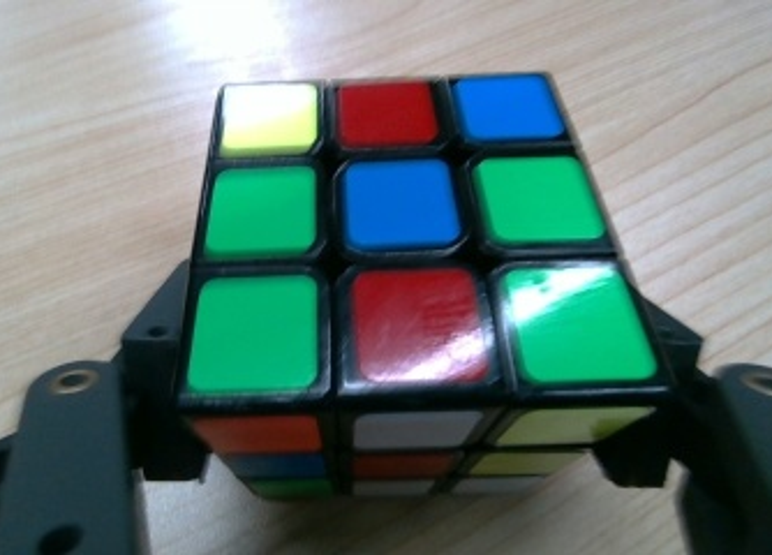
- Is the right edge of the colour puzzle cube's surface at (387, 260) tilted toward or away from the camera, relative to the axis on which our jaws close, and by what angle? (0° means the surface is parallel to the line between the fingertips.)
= 3 degrees toward the camera
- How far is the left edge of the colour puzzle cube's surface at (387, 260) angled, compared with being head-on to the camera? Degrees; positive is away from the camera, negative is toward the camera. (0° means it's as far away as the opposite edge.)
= -3
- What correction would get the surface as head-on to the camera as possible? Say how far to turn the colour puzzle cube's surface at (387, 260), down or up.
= turn it 33 degrees down
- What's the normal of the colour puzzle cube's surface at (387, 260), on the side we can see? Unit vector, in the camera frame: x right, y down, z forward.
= [0.05, -0.51, -0.86]
